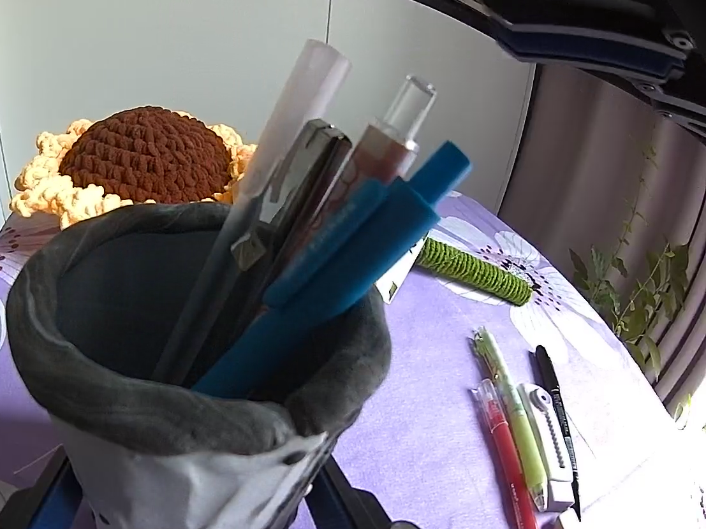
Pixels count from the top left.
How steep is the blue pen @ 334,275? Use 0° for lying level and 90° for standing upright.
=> 60°
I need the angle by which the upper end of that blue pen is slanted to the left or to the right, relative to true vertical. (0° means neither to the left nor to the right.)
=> right by 29°
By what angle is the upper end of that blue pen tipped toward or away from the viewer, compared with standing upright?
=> away by 11°
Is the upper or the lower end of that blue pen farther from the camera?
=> lower
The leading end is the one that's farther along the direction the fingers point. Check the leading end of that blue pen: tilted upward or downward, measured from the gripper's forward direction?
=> down
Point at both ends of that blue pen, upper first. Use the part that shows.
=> 456,146 and 204,401
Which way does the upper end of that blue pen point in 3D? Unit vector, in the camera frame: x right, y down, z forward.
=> x=0.69, y=-0.69, z=-0.22
